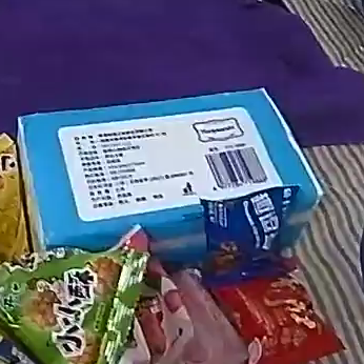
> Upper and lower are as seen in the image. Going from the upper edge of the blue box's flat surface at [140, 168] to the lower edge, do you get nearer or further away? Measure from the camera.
nearer
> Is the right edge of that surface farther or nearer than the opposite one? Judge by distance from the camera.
farther
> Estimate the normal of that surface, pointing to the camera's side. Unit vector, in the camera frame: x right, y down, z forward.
[0.18, -0.61, -0.77]
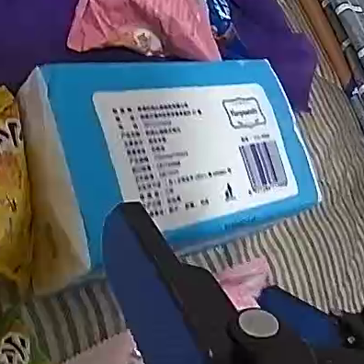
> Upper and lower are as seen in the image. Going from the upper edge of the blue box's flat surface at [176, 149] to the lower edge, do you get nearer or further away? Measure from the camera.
nearer
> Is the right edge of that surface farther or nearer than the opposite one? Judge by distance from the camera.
farther
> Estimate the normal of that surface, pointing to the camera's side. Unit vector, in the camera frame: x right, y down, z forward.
[0.60, -0.35, -0.72]
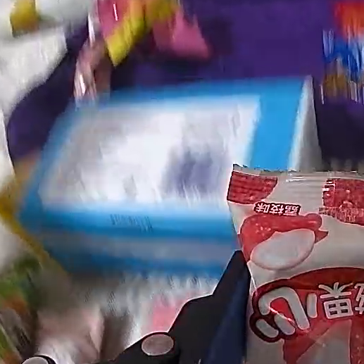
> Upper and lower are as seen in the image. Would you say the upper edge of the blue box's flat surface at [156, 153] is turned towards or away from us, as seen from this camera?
away
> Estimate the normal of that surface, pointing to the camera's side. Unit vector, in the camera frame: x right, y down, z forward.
[-0.37, -0.59, -0.72]
